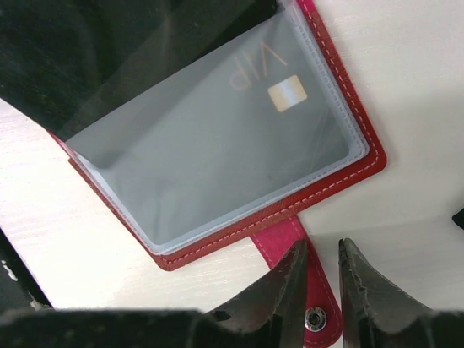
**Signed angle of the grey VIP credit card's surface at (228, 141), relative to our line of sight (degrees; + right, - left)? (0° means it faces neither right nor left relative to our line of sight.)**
-15

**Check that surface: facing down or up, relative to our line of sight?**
down

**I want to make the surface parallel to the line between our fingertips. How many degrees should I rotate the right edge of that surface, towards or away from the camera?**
0 deg

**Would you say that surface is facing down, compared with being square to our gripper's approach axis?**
no

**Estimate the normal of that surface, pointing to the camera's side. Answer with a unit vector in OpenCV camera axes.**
[-0.23, 0.33, -0.91]

